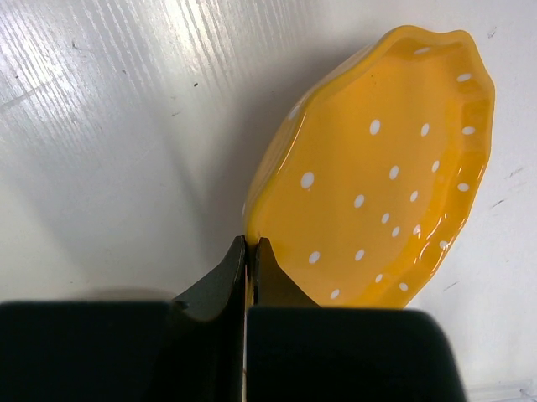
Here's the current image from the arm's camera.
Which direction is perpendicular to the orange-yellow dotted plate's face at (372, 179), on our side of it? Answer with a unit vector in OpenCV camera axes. [0.49, 0.38, -0.79]
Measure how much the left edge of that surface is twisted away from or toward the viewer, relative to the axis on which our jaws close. 30 degrees toward the viewer
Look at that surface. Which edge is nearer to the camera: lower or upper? the upper edge
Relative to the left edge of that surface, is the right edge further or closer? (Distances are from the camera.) further
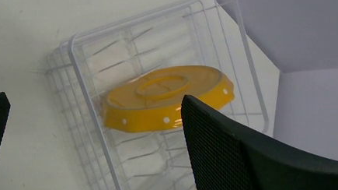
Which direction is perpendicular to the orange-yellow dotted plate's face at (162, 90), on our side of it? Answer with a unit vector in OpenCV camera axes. [-0.18, -0.91, -0.37]
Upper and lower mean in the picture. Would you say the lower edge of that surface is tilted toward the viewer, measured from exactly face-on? yes
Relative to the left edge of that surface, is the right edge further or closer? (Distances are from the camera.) closer
